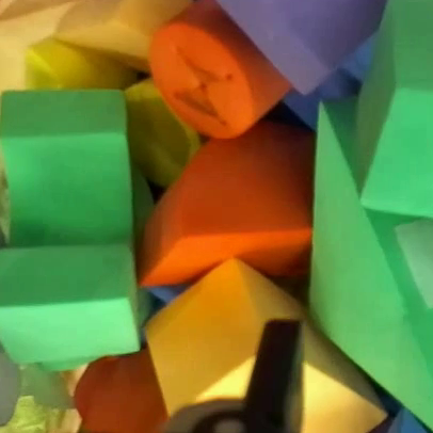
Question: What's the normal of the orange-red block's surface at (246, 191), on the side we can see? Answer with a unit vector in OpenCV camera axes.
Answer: [0.21, -0.45, -0.87]

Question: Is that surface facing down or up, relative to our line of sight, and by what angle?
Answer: Up by 29 degrees

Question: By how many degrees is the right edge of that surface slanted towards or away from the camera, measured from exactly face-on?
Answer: Away from the camera by 16 degrees

